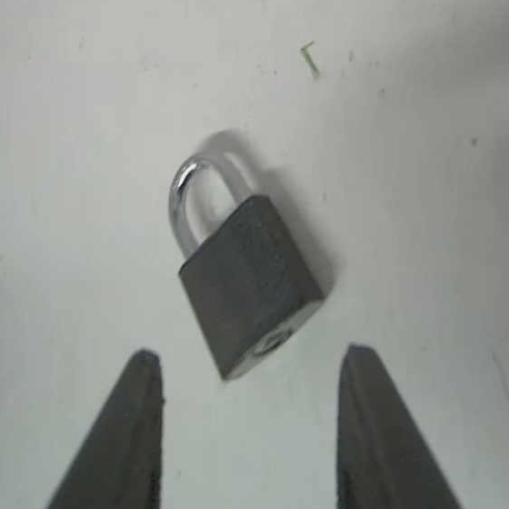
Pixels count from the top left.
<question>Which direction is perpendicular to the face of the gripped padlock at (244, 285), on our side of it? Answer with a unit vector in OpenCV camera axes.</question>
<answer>[-0.69, 0.04, -0.72]</answer>
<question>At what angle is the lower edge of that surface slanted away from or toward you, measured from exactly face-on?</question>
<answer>6 degrees away from me</answer>
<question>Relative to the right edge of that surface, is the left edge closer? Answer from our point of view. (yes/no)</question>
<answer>no</answer>
